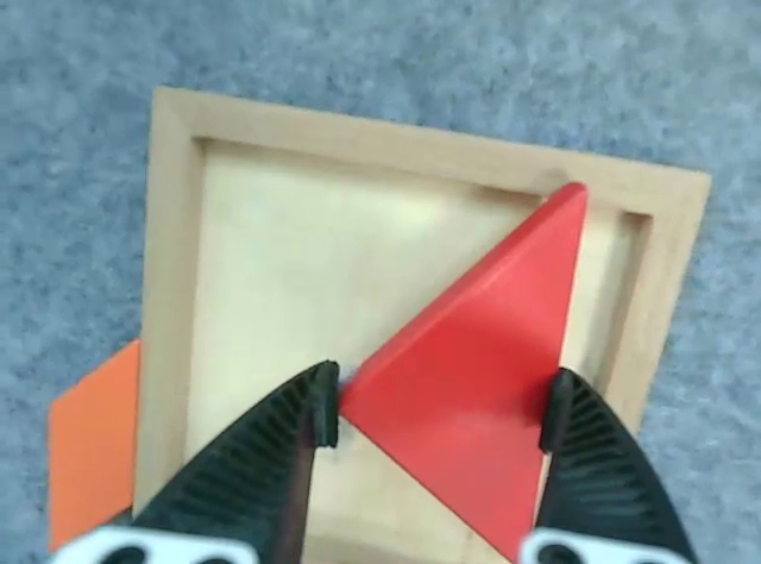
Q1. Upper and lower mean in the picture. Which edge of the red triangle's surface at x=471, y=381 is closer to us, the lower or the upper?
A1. upper

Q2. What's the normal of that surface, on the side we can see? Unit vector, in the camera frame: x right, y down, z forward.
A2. x=-0.01, y=0.34, z=-0.94

